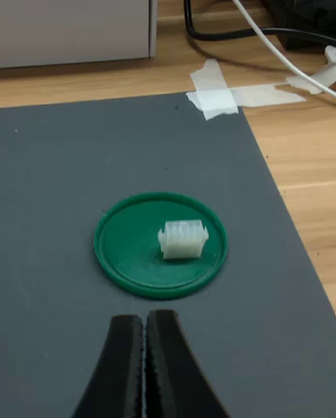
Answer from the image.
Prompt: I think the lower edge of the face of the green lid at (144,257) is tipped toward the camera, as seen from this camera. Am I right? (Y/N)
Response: Y

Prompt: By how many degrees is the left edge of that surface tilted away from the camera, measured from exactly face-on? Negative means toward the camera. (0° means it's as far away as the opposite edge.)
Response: 2

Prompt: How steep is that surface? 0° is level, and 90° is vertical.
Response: 0 degrees

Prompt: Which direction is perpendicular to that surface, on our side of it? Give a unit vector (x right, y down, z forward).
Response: x=0.00, y=-0.71, z=-0.71

